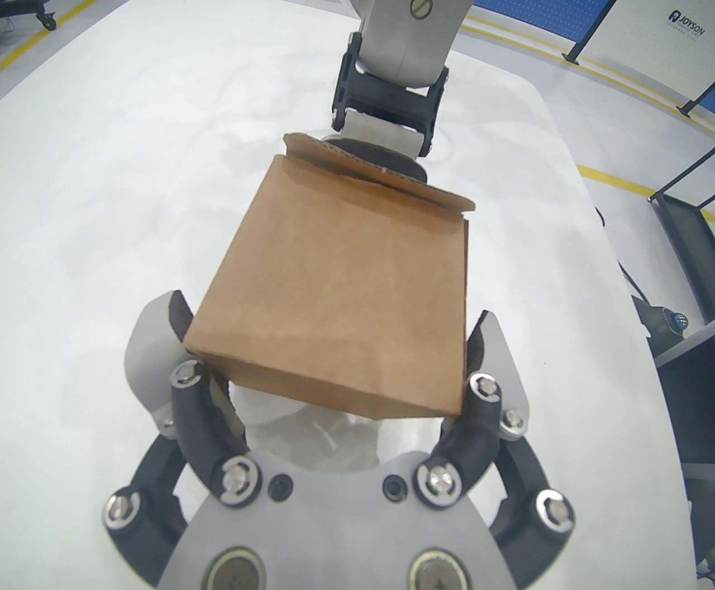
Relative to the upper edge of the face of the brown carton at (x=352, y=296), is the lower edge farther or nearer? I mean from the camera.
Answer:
nearer
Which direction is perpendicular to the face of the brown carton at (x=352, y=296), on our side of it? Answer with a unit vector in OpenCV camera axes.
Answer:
x=0.20, y=-0.43, z=-0.88
